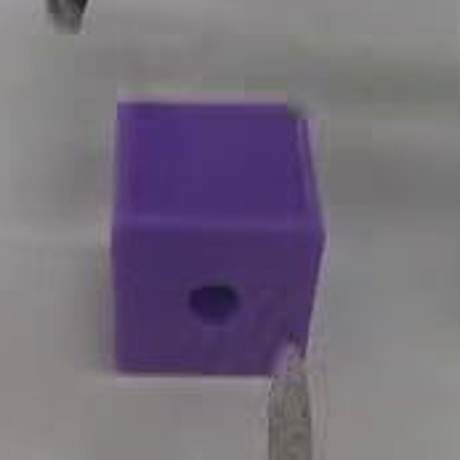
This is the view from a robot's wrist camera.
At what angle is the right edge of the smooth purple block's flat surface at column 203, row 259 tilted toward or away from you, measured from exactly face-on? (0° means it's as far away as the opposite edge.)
2° away.
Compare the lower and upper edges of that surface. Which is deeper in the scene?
Lower.
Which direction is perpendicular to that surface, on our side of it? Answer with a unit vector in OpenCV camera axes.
(0.04, 0.58, -0.82)
